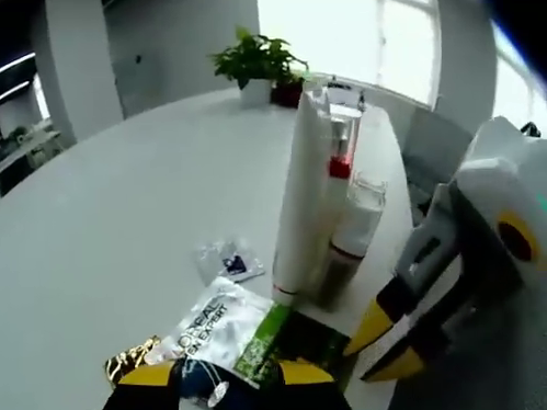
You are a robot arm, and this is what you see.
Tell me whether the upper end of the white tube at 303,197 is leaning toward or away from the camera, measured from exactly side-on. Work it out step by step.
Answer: Ends: upper 313,91; lower 282,304
Axis, lower to upper (right, down, forward): [0.05, -0.80, -0.60]
Result: Toward.
